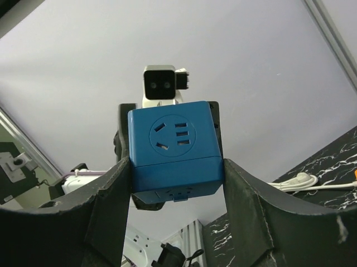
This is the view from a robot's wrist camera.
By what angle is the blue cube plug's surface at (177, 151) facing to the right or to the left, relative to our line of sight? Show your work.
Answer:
Normal (right, down, forward): (-0.01, -0.35, -0.94)
Result: left by 1°
